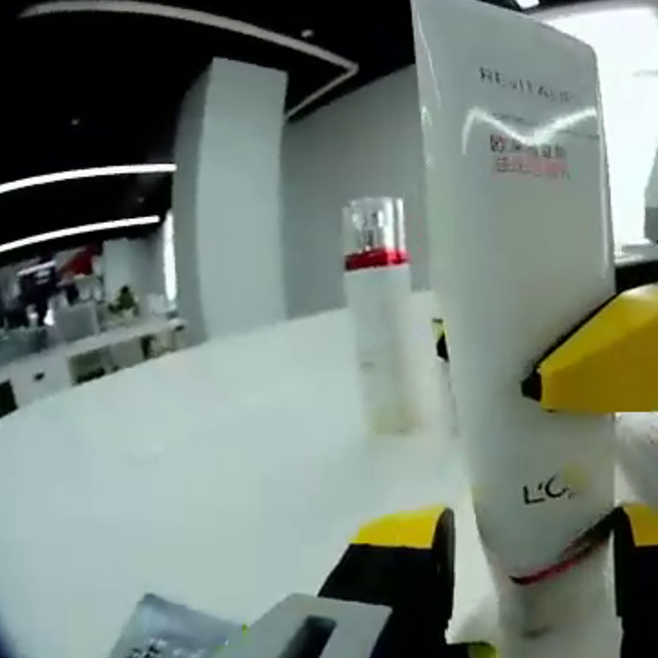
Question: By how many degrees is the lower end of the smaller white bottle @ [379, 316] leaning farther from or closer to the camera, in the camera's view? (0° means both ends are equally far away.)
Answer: 5 degrees farther from the camera

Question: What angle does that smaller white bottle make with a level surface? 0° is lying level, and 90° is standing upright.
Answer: 87 degrees

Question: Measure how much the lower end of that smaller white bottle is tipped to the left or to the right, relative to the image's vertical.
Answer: 6 degrees to the right

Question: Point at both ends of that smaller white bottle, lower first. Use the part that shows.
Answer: [397, 433] and [371, 198]

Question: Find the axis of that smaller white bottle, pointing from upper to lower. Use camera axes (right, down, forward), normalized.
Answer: [0.14, 0.99, 0.09]

